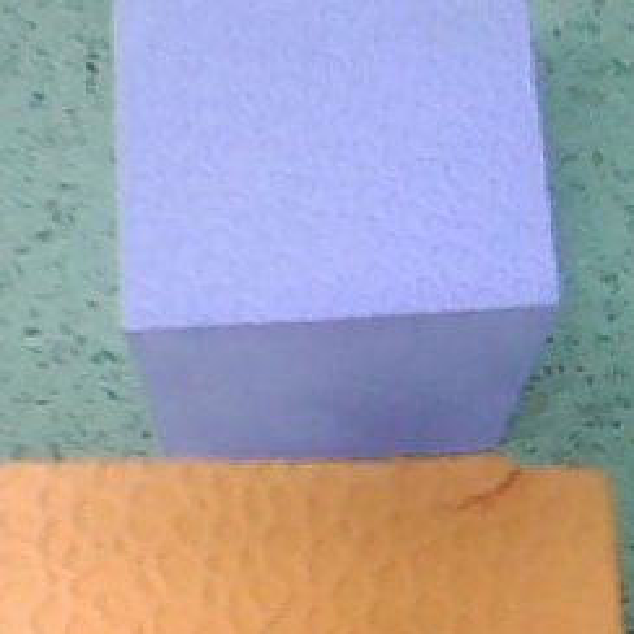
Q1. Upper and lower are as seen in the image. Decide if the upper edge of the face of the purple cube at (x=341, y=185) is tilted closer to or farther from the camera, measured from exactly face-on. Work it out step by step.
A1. Normal (right, down, forward): [-0.01, -0.44, -0.90]
Result: Farther.

